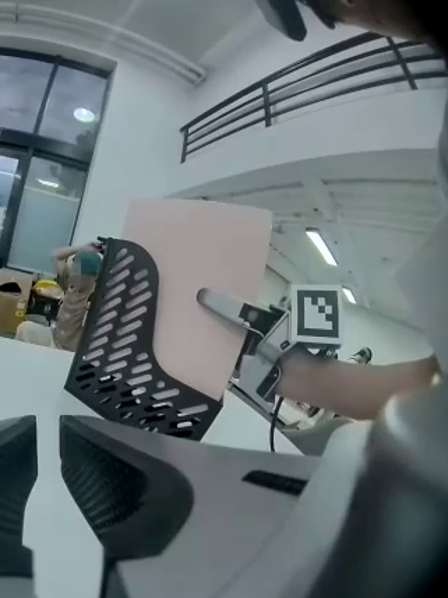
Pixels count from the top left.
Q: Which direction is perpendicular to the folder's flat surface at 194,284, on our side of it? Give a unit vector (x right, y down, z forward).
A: [0.02, -0.15, -0.99]
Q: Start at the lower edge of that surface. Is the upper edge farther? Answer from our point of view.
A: yes
